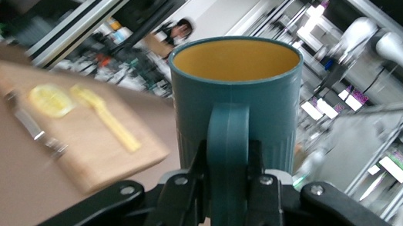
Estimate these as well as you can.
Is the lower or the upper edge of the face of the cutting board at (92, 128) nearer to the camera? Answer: Lower.
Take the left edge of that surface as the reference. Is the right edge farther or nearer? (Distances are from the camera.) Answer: Farther.
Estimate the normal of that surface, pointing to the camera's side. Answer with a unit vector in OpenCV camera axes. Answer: (0.70, -0.71, -0.12)
